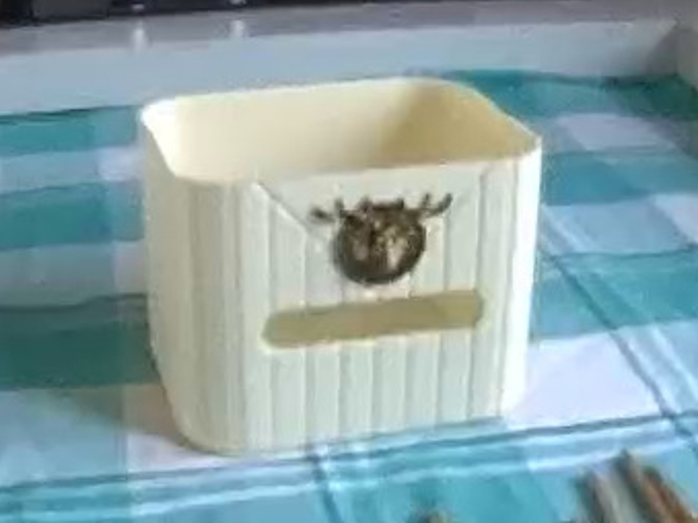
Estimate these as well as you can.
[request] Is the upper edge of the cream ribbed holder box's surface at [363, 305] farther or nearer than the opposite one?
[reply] Nearer.
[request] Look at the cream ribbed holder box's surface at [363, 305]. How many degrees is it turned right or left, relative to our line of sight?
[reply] Right by 17 degrees.
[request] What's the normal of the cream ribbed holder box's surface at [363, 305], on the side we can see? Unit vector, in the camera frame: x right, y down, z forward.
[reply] [0.26, 0.40, -0.88]
